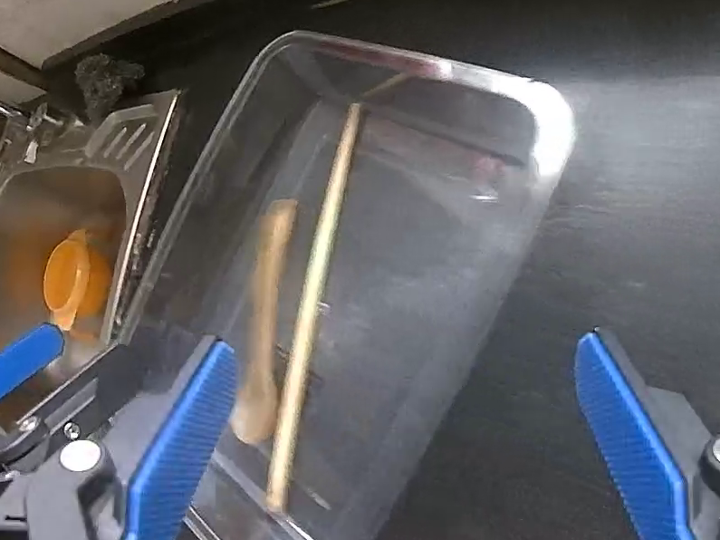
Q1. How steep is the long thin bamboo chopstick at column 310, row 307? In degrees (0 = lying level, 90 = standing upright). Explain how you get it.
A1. Ends: upper column 355, row 102; lower column 272, row 512
Axis, lower to upper (right, down, forward): x=0.19, y=-0.97, z=0.18
Up: x=-0.53, y=-0.23, z=-0.81
Result: 1°

